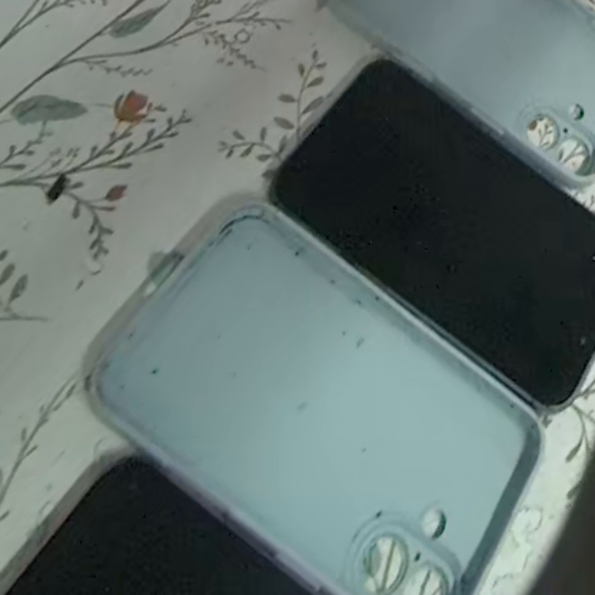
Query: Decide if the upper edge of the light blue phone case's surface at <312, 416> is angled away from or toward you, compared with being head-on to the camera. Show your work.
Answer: Normal (right, down, forward): x=0.09, y=-0.25, z=-0.96
Result: Away from me
